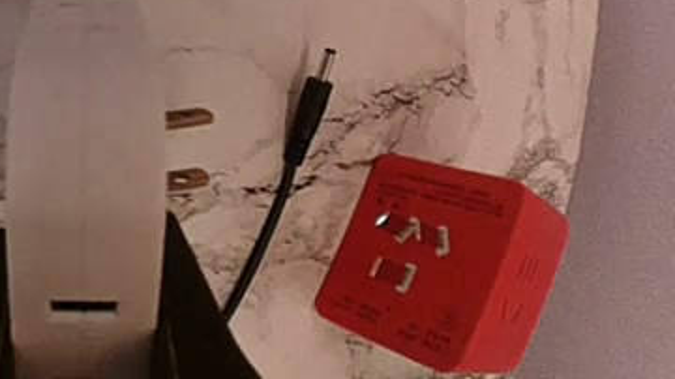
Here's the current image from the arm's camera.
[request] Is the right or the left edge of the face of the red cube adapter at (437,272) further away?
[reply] left
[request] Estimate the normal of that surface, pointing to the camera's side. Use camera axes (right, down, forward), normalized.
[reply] [-0.55, -0.26, -0.80]
